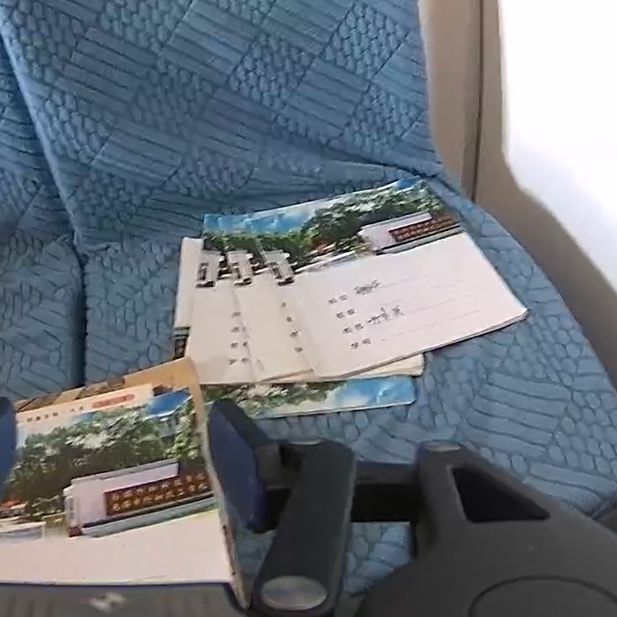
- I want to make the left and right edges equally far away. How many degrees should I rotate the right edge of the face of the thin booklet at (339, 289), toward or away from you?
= turn it away from me by 4°
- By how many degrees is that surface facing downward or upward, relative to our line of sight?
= up by 46°
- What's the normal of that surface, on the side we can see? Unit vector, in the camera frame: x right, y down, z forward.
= [-0.08, -0.69, -0.72]
